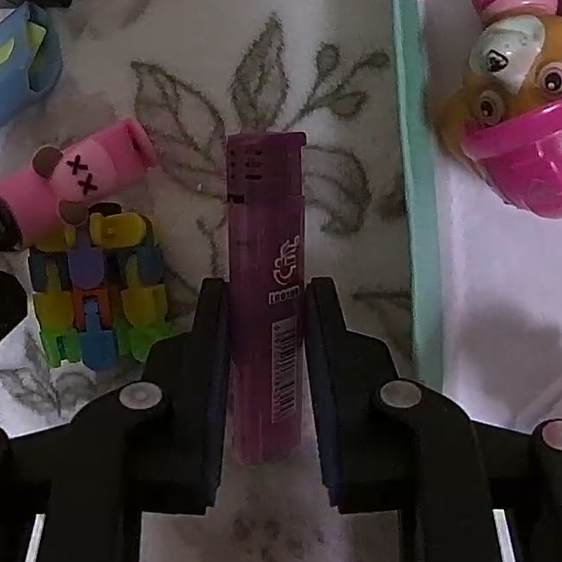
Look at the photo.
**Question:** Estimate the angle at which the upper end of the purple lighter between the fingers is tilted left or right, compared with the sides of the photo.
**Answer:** 2 deg left

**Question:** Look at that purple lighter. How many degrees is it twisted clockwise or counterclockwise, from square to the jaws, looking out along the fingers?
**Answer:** 2 deg counterclockwise

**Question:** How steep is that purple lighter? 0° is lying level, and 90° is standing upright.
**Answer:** 13 deg

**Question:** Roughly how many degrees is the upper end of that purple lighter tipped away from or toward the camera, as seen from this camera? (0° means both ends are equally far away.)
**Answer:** 21 deg toward

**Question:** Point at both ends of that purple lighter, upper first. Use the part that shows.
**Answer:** (261, 131) and (270, 463)

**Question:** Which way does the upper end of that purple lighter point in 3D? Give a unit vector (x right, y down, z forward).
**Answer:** [-0.02, -0.96, -0.29]

